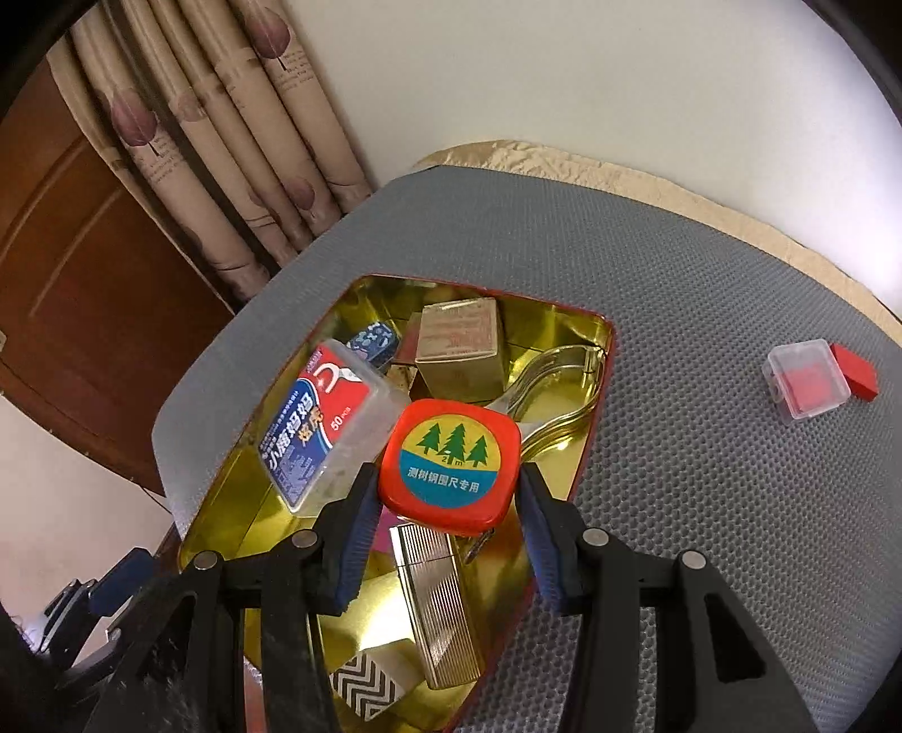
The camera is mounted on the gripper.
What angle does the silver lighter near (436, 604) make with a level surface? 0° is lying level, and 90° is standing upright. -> 7 degrees
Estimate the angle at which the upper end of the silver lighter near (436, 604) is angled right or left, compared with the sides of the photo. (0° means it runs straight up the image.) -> 14 degrees left
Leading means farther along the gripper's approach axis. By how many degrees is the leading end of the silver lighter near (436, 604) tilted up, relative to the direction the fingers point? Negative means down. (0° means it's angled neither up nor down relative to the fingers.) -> 47
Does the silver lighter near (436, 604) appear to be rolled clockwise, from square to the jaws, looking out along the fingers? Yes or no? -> no
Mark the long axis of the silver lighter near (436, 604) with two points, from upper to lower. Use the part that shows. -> (417, 520) and (457, 686)
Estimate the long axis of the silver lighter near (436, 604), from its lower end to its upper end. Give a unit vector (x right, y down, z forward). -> x=-0.22, y=-0.84, z=0.49
